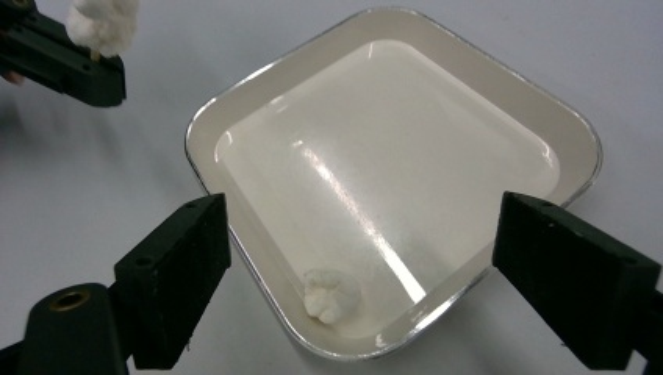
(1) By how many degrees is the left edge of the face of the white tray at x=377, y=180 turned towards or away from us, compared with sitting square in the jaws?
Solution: Away from us by 9 degrees
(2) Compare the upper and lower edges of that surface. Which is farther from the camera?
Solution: The upper edge
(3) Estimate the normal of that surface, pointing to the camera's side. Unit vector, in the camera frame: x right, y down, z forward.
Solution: (-0.15, -0.49, -0.86)
